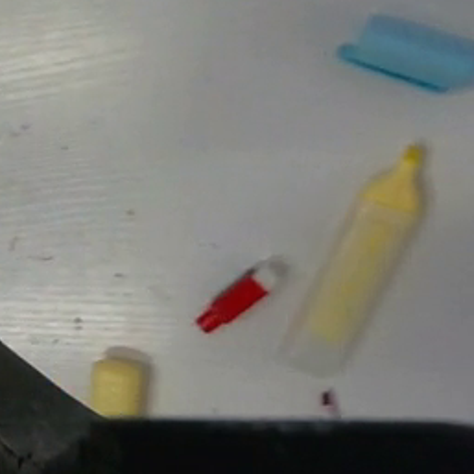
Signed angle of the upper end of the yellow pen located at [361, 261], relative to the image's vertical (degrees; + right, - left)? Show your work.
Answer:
Ends: upper [419, 146]; lower [305, 370]
Result: 27
